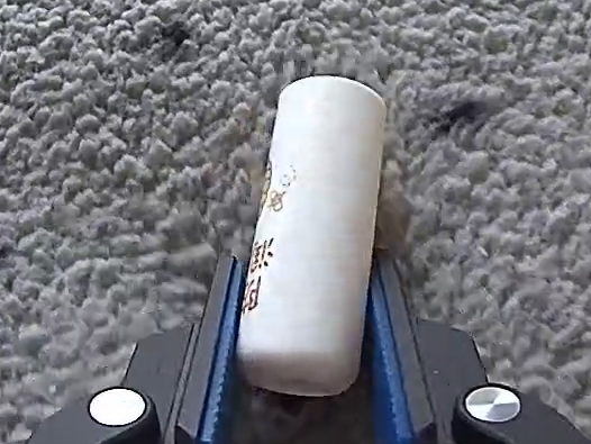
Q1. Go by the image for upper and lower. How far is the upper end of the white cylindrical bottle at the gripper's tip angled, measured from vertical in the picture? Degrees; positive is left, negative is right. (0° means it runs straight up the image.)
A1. -8

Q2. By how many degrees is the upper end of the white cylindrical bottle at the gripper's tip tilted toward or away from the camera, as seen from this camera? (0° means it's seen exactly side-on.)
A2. 26° away from the camera

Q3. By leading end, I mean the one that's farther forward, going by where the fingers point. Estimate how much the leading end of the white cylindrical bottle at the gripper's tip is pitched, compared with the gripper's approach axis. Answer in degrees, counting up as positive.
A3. 39

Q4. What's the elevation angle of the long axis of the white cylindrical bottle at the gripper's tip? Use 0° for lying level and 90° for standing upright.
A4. 2°

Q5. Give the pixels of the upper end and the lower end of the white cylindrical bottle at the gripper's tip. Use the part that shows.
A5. (333, 77) and (290, 394)

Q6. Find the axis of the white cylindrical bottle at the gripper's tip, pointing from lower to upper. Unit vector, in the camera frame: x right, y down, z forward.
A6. x=0.13, y=-0.90, z=0.43

